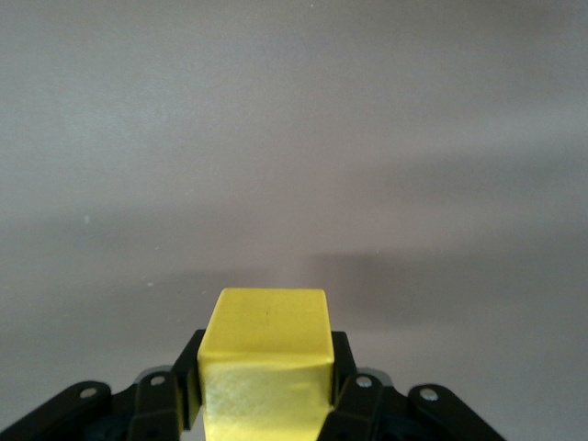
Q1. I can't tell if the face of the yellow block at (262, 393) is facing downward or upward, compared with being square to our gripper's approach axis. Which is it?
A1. downward

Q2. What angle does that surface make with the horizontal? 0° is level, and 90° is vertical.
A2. 5°

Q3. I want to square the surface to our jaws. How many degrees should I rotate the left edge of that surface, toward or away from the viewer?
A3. turn it toward the viewer by 1°

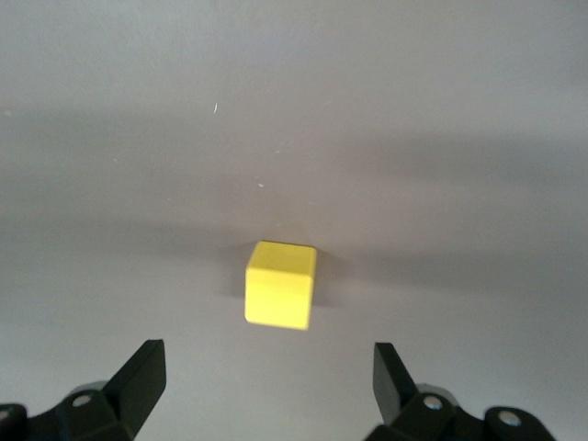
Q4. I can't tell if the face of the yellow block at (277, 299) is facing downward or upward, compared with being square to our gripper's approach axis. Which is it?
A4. downward

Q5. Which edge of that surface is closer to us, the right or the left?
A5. the right edge

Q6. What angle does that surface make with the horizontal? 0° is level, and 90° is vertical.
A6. 2°

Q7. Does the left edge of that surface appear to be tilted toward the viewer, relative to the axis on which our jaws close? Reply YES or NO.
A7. NO

